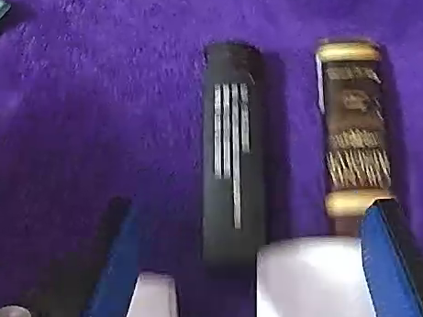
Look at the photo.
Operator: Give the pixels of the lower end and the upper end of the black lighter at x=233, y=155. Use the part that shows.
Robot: x=234, y=267 and x=233, y=42
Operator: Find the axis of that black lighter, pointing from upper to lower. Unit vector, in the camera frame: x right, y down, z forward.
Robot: x=-0.02, y=0.94, z=-0.34
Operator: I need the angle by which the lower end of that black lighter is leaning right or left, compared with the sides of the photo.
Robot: 0°
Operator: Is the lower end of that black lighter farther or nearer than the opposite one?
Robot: nearer
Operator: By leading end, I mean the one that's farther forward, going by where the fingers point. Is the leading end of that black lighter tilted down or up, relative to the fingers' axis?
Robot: up
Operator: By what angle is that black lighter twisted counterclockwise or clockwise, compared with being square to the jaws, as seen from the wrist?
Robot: 1° counterclockwise
